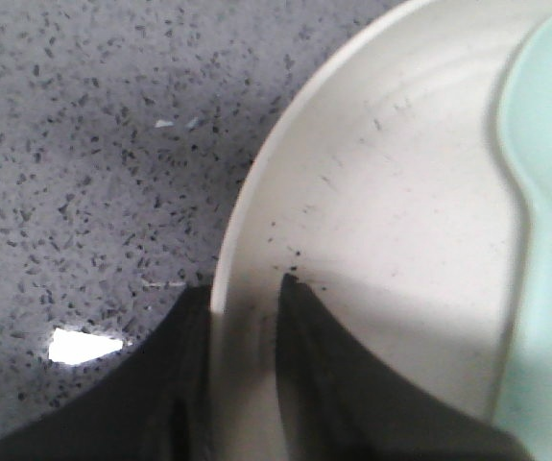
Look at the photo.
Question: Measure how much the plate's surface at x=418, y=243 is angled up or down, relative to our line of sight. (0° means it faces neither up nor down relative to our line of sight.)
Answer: Down by 1°

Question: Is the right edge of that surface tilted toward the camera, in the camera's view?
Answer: No

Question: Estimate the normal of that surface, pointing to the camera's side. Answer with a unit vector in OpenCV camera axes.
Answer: x=0.10, y=0.00, z=-0.99

